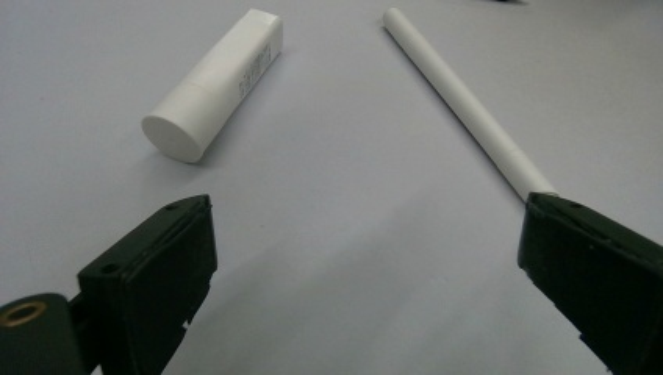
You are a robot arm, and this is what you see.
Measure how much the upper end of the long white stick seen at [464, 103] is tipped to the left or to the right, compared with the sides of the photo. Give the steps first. Ends: upper [387, 11]; lower [543, 200]
Result: 40 degrees left.
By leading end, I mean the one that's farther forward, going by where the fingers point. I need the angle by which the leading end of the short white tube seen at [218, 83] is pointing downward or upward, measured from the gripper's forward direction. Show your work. Ends: upper [275, 14]; lower [161, 152]
Axis, lower to upper (right, down, forward): (0.30, -0.77, 0.57)
Fingers: (0.00, -0.30, 0.95)
Result: 36 degrees up.
